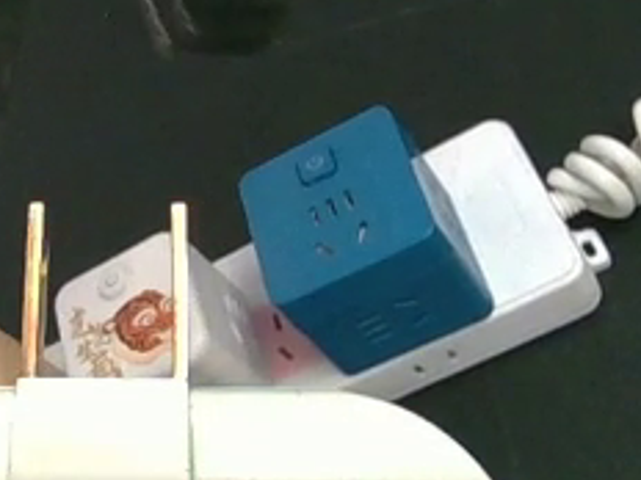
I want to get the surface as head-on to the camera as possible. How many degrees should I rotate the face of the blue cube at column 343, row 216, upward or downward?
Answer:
turn it downward by 30 degrees
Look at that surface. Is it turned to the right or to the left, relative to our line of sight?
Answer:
to the left
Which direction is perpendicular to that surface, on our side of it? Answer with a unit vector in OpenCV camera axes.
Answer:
x=-0.41, y=-0.44, z=-0.80
